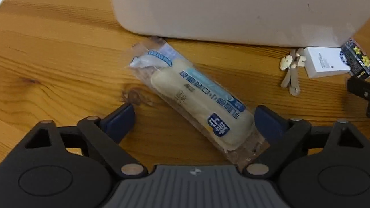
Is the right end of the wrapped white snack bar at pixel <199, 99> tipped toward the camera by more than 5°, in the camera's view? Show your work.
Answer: Ends: right <260, 153>; left <140, 43>
Axis, left to right (right, down, forward): (0.70, 0.68, -0.23)
Result: yes
